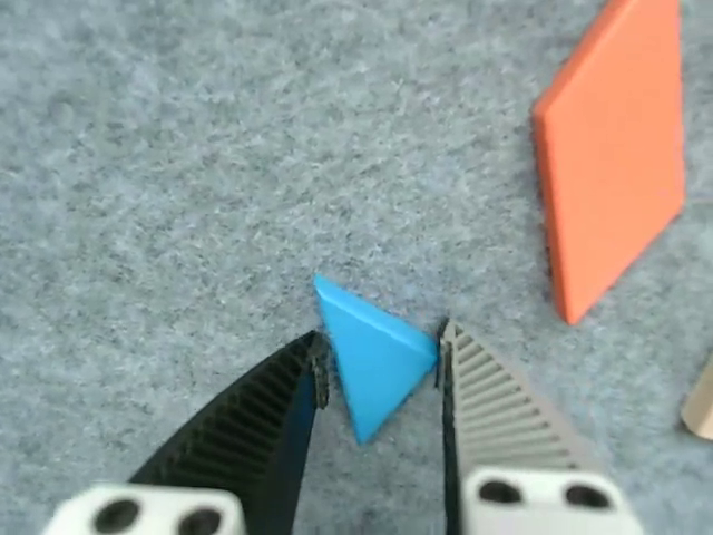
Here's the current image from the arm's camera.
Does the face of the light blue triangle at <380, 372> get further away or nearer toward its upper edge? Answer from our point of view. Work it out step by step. Normal (right, down, forward): [-0.07, 0.38, -0.92]
Result: nearer
